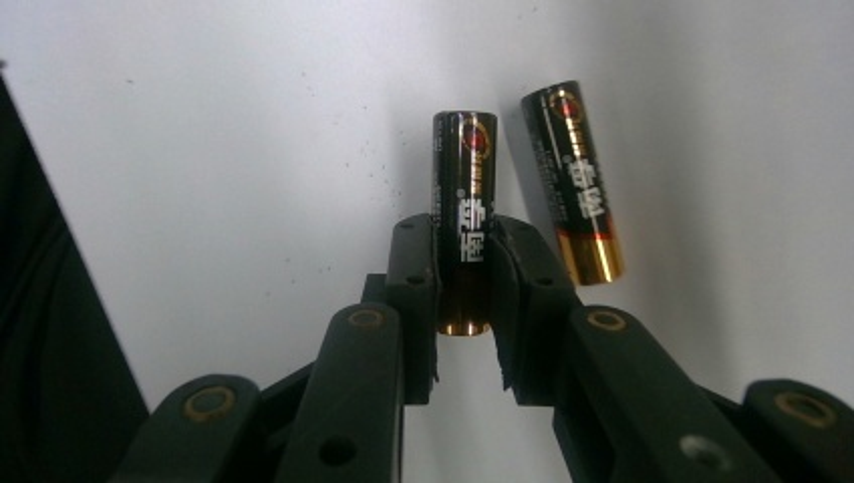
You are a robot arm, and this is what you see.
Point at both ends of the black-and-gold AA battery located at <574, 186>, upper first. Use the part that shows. <549, 88> and <599, 283>
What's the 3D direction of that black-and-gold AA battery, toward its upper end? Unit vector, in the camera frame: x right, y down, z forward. (-0.31, -0.94, -0.17)
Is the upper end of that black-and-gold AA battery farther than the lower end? no
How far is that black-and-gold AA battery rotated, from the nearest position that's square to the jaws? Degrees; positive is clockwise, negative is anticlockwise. -18
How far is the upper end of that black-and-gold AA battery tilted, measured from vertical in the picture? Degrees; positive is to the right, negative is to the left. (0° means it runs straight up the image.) -15
